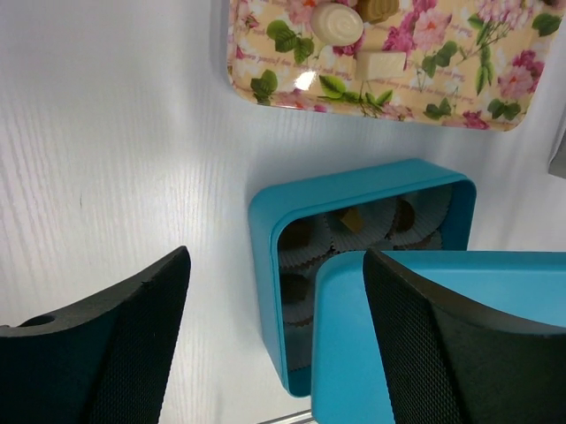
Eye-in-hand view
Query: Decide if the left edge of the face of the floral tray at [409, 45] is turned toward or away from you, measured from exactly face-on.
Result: Toward me
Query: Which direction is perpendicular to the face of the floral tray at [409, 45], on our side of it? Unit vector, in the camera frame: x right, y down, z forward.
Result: [0.35, 0.39, -0.85]
